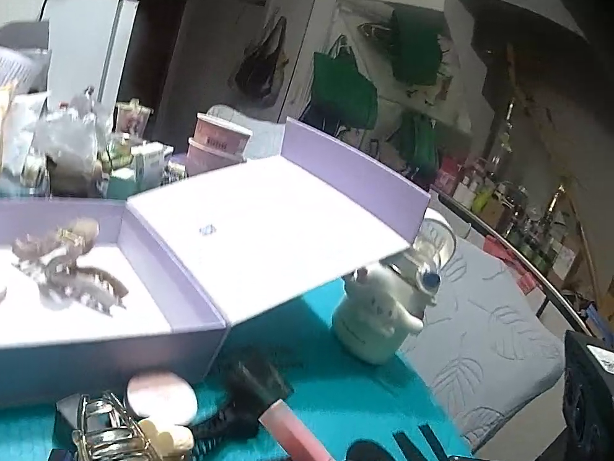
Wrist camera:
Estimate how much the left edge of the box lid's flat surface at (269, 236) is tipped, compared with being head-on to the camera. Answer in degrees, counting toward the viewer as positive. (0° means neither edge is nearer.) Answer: 6
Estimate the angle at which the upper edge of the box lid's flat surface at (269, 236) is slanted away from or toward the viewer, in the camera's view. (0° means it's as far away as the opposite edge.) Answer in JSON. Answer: {"direction": "away", "degrees": 55}
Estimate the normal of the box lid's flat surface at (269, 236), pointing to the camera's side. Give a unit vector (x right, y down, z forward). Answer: (0.13, -0.83, -0.55)
